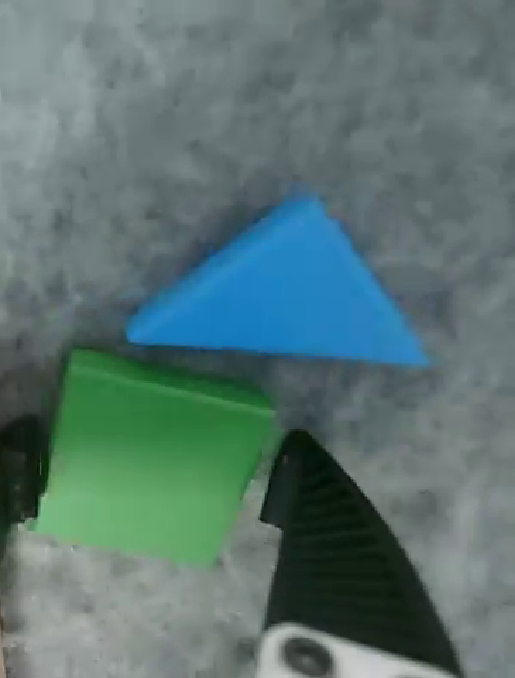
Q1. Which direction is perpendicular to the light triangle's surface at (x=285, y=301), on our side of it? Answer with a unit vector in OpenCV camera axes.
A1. (0.24, 0.39, -0.89)

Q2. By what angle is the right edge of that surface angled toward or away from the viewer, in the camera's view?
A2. away from the viewer by 17 degrees

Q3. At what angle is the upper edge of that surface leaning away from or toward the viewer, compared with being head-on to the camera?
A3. toward the viewer by 21 degrees

